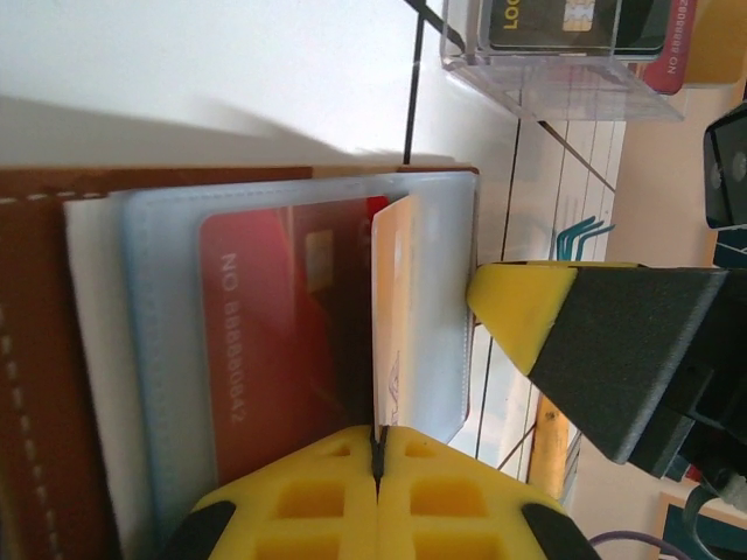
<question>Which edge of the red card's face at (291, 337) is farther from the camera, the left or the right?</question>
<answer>right</answer>
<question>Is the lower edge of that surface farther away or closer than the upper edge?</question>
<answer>farther away</answer>
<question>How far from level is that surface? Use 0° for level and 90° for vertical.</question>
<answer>4°</answer>
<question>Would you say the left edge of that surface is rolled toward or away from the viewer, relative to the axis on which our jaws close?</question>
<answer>toward</answer>
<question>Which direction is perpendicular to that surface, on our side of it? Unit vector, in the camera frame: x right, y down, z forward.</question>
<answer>(0.85, 0.08, -0.52)</answer>
